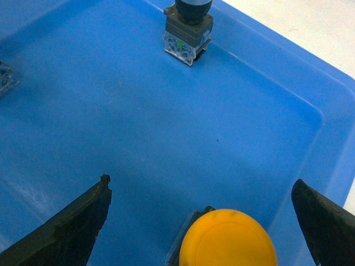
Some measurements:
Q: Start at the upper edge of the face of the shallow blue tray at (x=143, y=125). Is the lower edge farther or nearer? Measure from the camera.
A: Nearer
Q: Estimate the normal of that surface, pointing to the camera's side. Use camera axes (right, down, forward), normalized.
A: x=0.09, y=-0.42, z=-0.90
